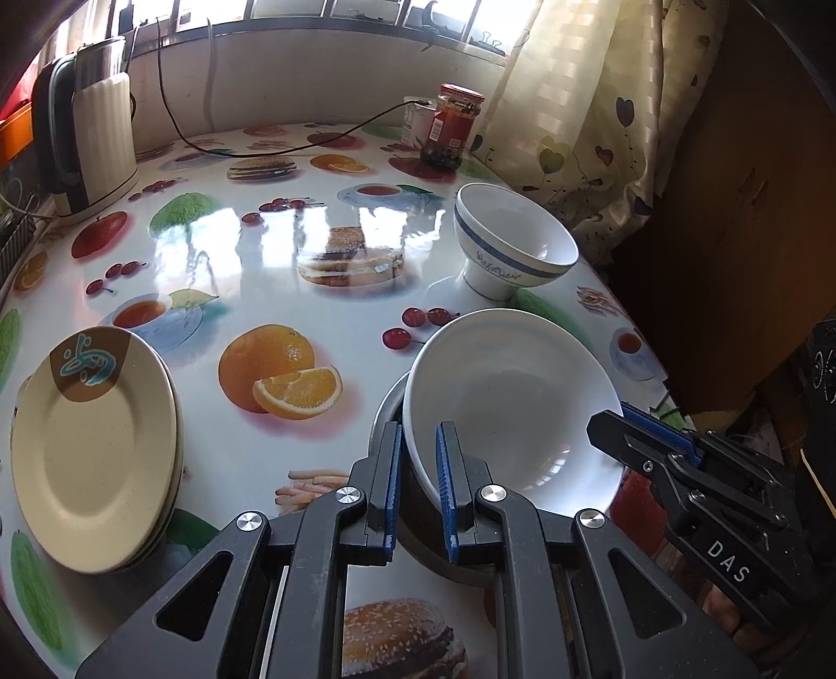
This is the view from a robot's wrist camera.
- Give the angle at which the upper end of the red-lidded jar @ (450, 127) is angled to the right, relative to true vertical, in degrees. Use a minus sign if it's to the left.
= 1
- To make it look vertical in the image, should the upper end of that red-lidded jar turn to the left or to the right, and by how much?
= turn it left by 20 degrees
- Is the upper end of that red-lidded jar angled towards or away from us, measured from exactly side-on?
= towards
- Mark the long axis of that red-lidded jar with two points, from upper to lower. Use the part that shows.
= (465, 88) and (436, 168)
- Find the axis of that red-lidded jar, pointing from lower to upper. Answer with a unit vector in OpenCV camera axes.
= [0.27, -0.60, -0.75]
